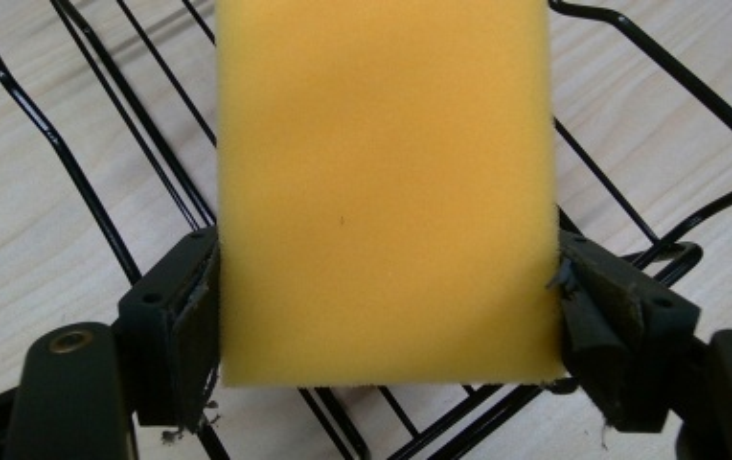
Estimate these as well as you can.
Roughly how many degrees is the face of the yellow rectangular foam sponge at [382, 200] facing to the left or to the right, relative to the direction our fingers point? 1 degree to the left.
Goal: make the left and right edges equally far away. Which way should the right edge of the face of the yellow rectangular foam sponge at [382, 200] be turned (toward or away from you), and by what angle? Turn it 4 degrees toward me.
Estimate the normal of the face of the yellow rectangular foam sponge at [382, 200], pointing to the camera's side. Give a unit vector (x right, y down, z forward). [0.03, -0.01, -1.00]
